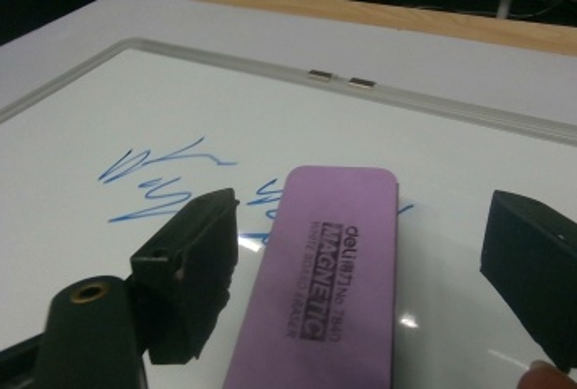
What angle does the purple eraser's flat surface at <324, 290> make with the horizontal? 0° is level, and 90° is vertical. 0 degrees
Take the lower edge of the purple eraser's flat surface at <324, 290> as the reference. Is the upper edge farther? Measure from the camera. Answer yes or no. Yes
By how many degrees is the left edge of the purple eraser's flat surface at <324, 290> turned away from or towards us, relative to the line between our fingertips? 6 degrees away
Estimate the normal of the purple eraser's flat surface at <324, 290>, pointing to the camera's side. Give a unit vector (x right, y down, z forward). x=-0.17, y=-0.64, z=-0.75
